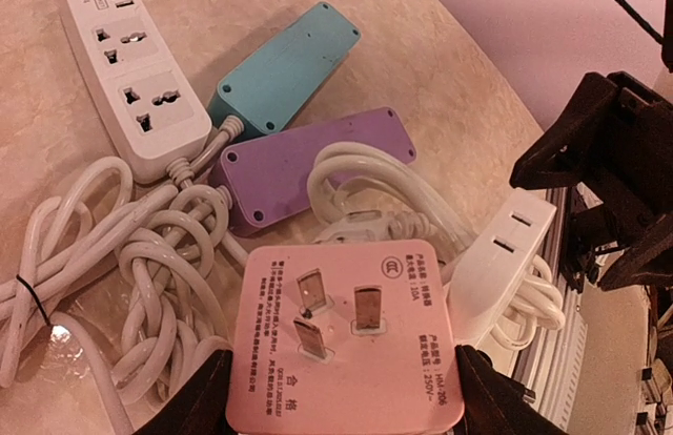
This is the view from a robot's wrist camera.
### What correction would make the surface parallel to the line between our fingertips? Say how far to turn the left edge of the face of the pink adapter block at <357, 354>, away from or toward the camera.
turn it toward the camera by 2 degrees

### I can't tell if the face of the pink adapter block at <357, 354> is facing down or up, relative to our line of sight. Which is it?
up

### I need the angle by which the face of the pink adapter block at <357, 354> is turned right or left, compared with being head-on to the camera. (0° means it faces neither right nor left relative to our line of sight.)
left by 1 degree

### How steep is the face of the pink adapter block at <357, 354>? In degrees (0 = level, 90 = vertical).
41 degrees

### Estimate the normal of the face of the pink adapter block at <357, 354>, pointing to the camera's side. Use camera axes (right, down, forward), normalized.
x=-0.06, y=-0.66, z=-0.75

